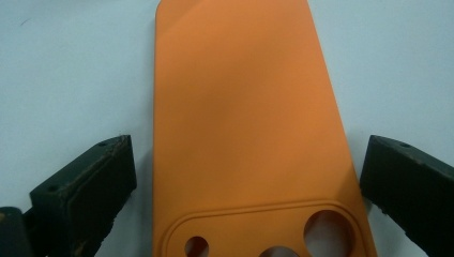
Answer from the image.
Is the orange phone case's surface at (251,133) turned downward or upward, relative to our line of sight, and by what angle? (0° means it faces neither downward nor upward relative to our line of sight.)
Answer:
20 degrees up
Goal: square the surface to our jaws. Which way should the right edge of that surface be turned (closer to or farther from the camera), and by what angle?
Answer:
0 degrees
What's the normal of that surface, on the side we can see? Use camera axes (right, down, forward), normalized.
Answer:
(-0.01, -0.36, -0.93)
